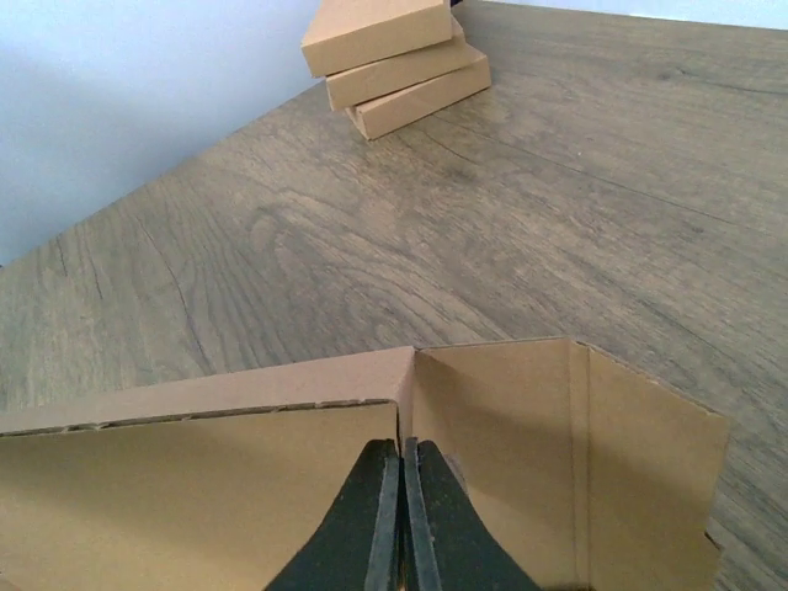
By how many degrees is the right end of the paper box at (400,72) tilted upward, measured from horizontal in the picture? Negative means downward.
19

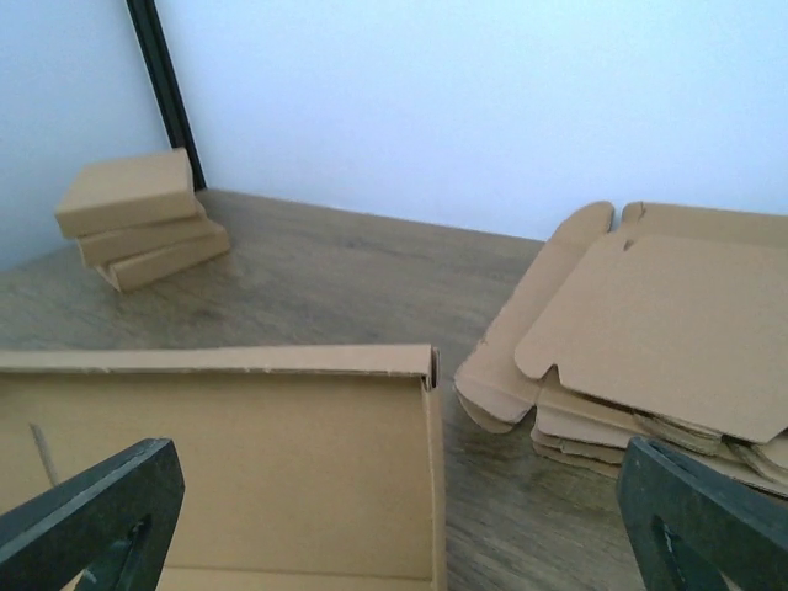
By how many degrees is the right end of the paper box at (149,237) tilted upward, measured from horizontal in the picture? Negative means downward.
12

